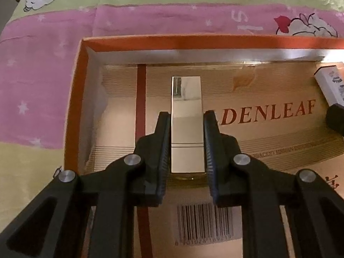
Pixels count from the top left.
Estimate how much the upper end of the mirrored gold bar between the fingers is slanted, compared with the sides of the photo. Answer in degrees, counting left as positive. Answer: 2
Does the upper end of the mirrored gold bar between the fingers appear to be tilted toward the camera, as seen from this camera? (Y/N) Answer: N
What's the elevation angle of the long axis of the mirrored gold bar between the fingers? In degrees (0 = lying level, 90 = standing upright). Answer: 4°
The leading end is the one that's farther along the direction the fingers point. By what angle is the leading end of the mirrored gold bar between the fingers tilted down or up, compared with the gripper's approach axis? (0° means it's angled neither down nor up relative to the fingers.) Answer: 39° up
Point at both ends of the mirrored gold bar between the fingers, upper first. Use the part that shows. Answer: (185, 75) and (188, 173)
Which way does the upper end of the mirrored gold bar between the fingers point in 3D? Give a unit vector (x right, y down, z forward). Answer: (0.00, -0.95, 0.31)
